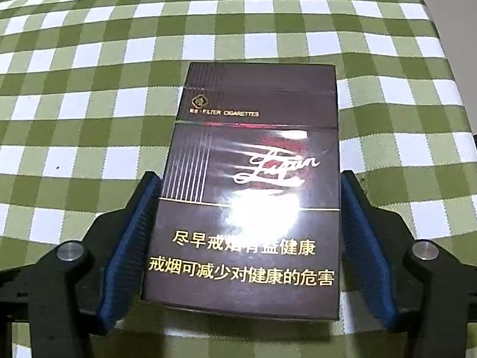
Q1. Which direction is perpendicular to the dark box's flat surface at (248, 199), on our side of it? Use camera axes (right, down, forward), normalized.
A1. (-0.10, -0.43, -0.90)

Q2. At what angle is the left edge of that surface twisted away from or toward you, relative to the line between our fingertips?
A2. 4 deg away.

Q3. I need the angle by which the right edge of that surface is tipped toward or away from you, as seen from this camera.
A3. 5 deg toward.

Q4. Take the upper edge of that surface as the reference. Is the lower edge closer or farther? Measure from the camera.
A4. Closer.

